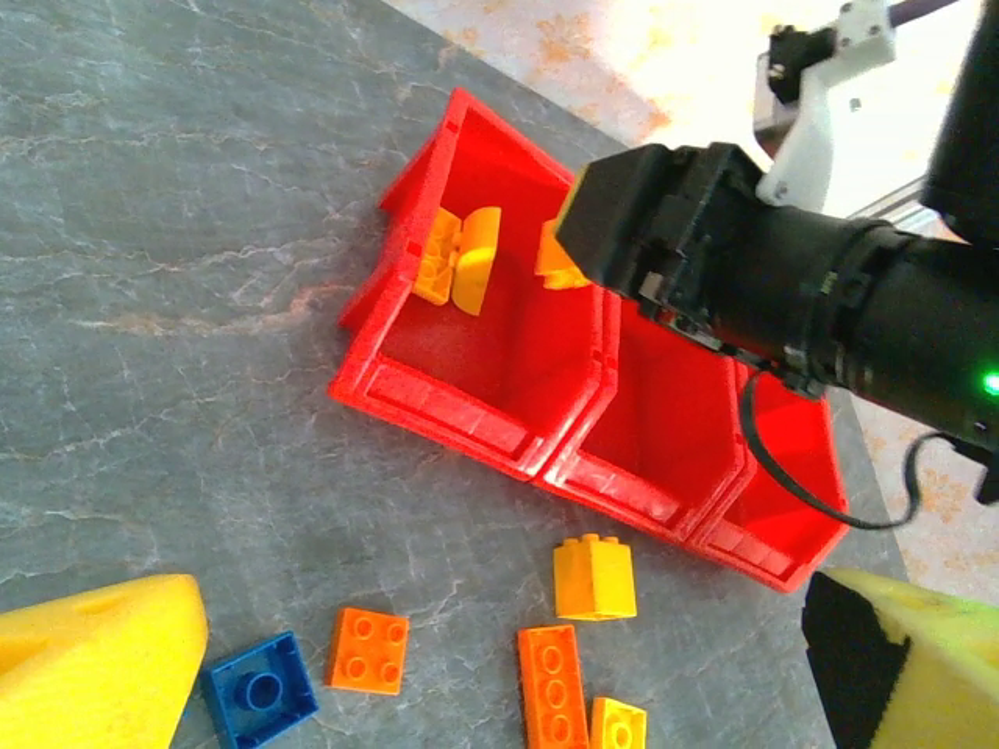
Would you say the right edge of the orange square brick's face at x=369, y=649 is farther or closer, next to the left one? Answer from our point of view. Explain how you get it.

Normal (right, down, forward): x=0.54, y=-0.38, z=-0.75
Result: Farther.

